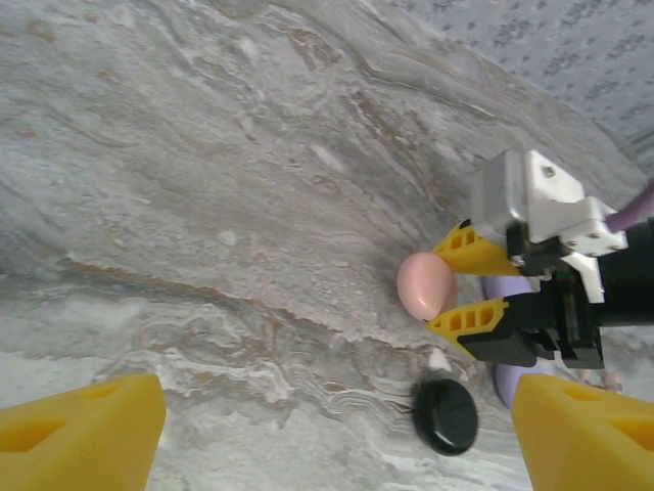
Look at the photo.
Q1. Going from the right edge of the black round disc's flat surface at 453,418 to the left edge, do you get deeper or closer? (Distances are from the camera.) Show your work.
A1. Normal (right, down, forward): x=0.48, y=-0.38, z=-0.79
Result: closer

